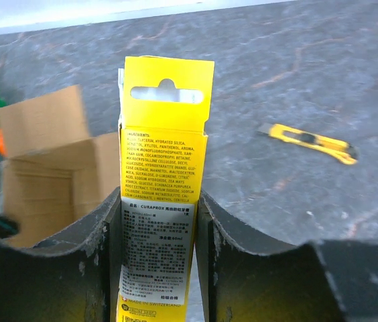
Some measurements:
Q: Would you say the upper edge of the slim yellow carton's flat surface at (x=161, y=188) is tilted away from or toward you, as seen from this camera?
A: Toward
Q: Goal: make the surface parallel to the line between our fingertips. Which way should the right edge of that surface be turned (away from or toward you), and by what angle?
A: Turn it 4 degrees away from me
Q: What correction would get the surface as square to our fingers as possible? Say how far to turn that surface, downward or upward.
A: Turn it 39 degrees down
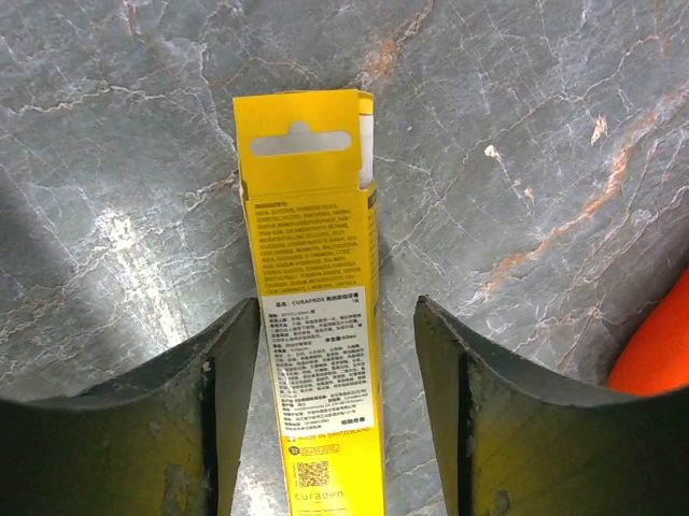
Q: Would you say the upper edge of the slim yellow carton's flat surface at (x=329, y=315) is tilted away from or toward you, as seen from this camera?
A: Toward
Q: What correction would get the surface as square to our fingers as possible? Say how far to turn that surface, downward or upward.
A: Turn it 35 degrees down
